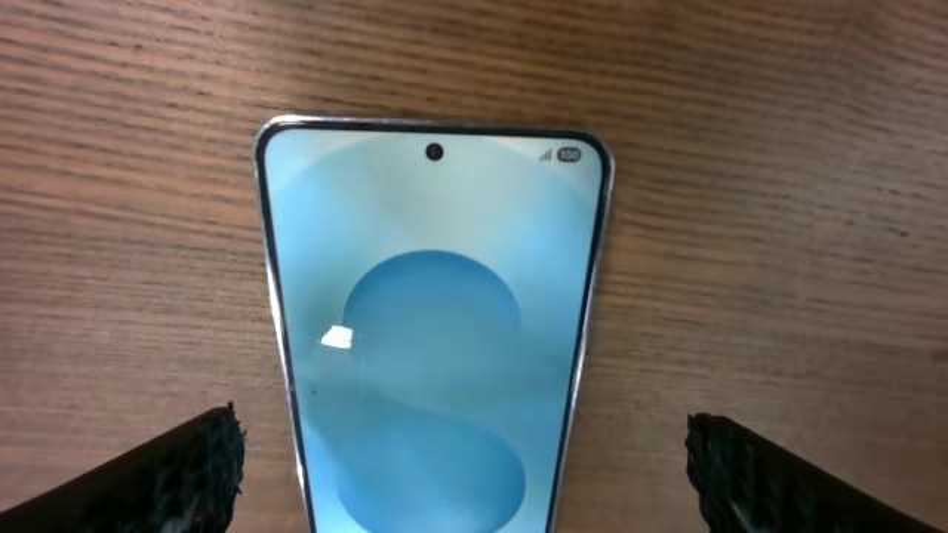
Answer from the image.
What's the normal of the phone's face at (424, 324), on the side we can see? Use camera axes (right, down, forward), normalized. [0.02, 0.42, -0.91]
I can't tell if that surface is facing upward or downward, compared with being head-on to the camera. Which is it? Down.
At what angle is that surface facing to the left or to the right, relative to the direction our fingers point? Right by 2 degrees.
